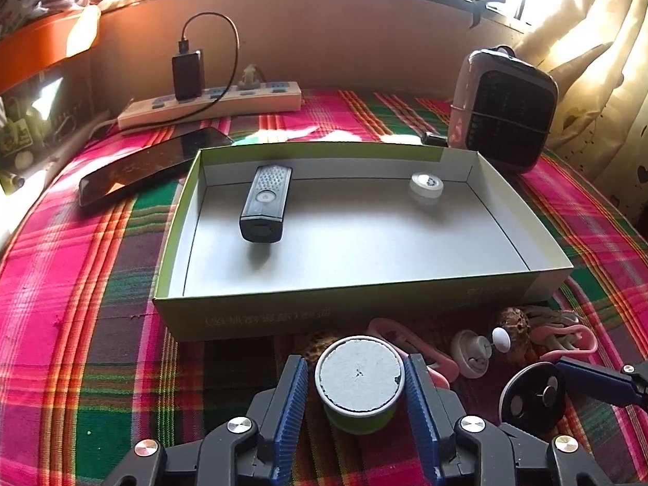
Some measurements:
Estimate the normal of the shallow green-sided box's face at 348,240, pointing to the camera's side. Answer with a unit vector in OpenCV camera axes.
[0.07, -0.72, -0.69]
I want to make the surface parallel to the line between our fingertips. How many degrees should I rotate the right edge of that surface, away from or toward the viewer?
Turn it toward the viewer by 7 degrees
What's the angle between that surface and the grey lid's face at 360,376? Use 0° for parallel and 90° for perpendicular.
7 degrees
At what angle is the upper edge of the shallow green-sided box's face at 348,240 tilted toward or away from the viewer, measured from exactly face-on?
Away by 47 degrees
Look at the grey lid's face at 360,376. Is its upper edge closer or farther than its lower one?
Farther
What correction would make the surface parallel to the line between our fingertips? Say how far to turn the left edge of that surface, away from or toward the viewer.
0 degrees
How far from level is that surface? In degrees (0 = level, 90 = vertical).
7 degrees
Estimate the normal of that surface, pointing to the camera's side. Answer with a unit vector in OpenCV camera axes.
[-0.05, -0.71, -0.70]
